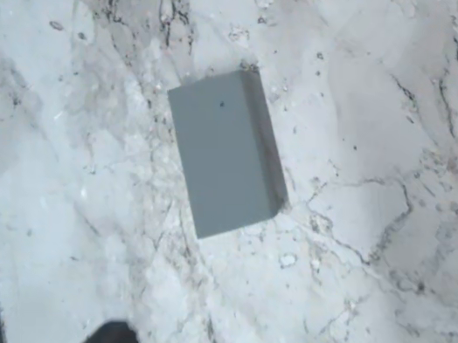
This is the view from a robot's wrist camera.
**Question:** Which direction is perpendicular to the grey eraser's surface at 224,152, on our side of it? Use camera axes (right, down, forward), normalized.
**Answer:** [-0.24, 0.10, -0.96]

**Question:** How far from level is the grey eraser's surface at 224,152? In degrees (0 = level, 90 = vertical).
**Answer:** 1°

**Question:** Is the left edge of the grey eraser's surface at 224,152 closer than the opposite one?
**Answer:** no

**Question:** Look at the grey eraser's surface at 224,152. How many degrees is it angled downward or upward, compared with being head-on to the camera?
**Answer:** downward by 4°

